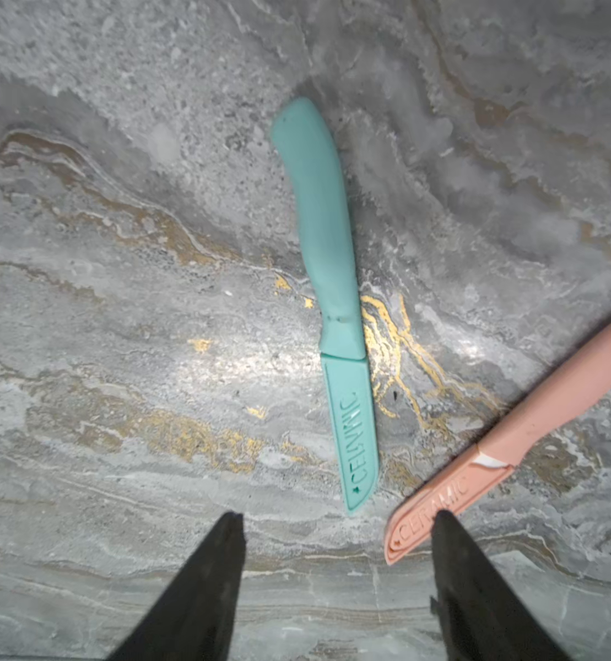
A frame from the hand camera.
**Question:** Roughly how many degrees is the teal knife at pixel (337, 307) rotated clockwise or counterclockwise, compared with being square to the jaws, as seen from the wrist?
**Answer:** Counterclockwise by 8 degrees

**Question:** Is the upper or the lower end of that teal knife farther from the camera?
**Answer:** The lower end

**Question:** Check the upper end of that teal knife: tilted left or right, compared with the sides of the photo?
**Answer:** Left

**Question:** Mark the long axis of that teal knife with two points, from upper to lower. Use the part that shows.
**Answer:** (305, 97) and (367, 509)

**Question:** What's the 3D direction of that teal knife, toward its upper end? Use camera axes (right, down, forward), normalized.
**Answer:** x=-0.18, y=-0.88, z=-0.44

